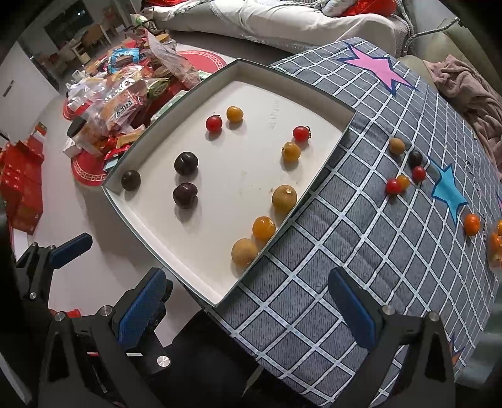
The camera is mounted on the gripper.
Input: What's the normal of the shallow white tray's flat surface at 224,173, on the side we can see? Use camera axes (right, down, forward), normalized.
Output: [-0.05, -0.31, -0.95]
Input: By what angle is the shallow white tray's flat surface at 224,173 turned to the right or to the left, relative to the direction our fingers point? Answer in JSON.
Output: {"direction": "left", "degrees": 5}
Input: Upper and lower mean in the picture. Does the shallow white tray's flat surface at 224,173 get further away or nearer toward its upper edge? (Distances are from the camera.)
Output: Further away
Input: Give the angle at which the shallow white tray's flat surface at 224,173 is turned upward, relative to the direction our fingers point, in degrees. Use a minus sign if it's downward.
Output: 30
